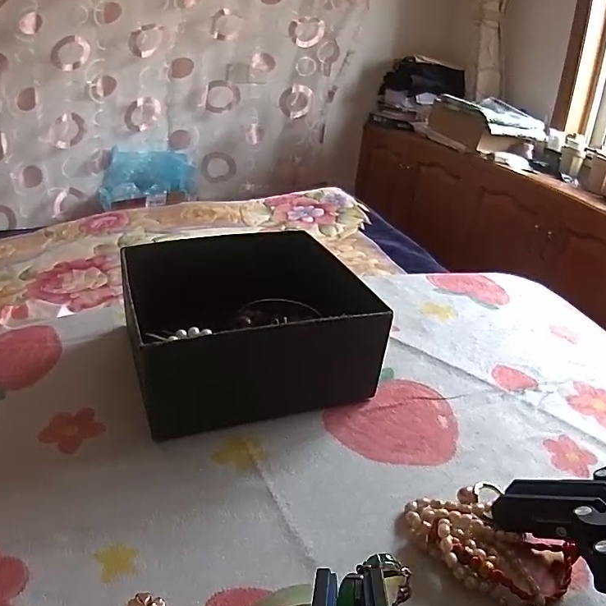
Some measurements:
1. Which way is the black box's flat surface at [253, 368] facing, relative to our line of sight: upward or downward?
down
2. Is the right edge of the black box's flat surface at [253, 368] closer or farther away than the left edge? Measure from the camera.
farther away
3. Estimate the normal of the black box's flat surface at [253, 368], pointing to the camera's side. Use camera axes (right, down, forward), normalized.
(0.37, 0.45, -0.81)
